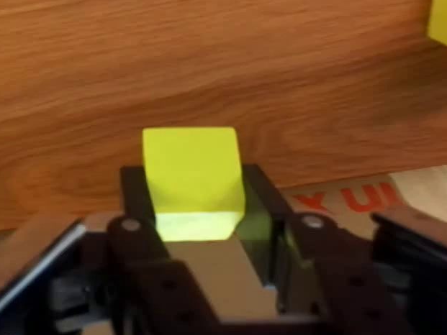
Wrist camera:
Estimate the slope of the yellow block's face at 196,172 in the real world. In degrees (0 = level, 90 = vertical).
62 degrees.
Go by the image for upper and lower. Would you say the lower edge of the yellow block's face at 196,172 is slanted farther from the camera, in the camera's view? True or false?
False.
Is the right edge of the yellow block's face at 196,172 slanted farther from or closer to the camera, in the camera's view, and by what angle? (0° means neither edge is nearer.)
Farther from the camera by 12 degrees.
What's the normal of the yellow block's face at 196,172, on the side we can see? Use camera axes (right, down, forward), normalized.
x=0.21, y=-0.55, z=-0.81
